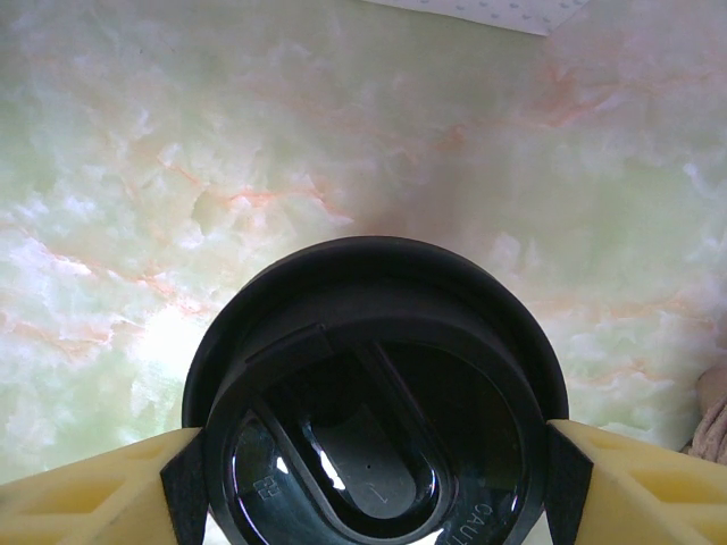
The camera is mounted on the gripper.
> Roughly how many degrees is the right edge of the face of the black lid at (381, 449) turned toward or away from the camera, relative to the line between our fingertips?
0 degrees.
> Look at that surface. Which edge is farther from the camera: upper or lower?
Lower.
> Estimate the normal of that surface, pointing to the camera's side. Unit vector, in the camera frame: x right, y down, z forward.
[-0.01, 0.24, -0.97]
